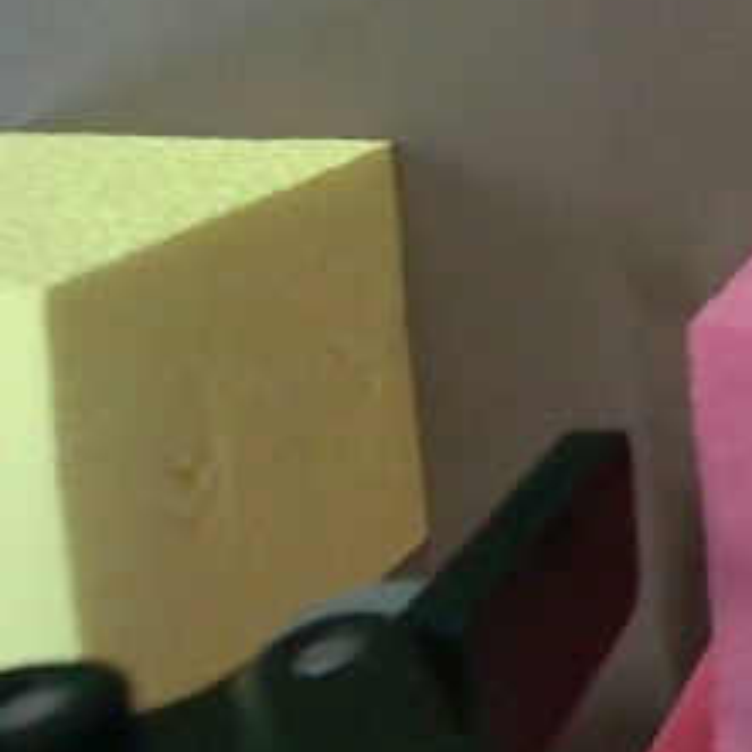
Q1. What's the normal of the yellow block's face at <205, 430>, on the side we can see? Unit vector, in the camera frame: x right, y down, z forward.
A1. (0.85, 0.07, -0.53)

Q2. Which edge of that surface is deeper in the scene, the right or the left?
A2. The right edge

